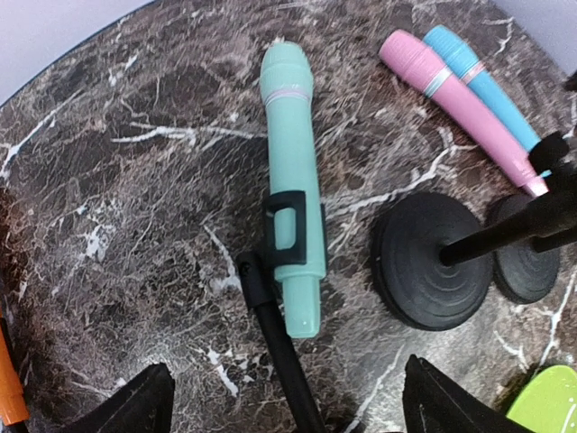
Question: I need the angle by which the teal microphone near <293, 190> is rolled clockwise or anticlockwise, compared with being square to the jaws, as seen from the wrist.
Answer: 3° anticlockwise

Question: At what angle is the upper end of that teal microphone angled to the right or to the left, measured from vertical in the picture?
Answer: 4° to the left

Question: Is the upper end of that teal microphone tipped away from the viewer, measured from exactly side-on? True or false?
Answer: true

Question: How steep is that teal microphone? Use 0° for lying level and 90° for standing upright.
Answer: 4°

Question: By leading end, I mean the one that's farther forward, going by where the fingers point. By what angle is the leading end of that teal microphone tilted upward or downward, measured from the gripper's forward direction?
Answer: 47° upward

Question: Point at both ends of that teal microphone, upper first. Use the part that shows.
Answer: <281, 42> and <302, 337>

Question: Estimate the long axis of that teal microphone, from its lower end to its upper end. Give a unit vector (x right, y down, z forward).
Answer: (-0.06, -0.94, 0.34)

